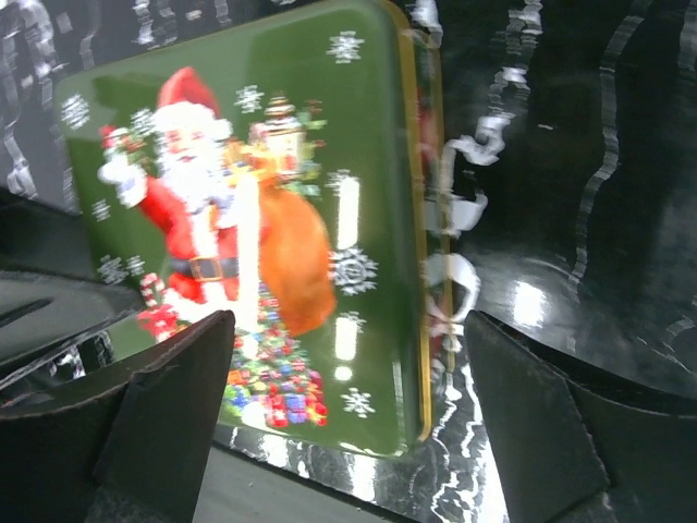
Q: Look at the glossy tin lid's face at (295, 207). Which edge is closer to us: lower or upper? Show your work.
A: Normal (right, down, forward): [-0.41, 0.28, -0.87]
Result: Upper.
